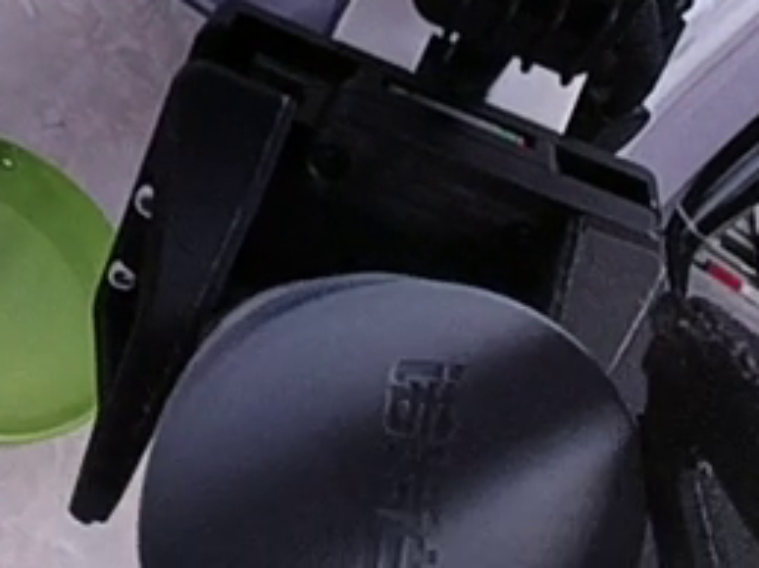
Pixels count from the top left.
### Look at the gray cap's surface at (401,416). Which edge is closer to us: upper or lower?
Lower.

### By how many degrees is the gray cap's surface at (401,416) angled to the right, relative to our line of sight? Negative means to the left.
12

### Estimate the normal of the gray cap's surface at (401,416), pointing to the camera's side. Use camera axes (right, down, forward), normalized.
x=0.19, y=-0.27, z=-0.94

